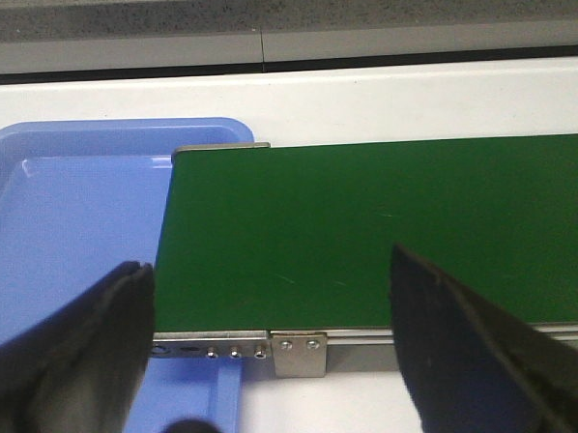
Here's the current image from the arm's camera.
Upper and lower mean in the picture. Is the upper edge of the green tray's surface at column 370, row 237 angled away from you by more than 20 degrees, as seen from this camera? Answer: yes
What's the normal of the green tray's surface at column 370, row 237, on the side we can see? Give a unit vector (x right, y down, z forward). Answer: [-0.04, -0.57, -0.82]
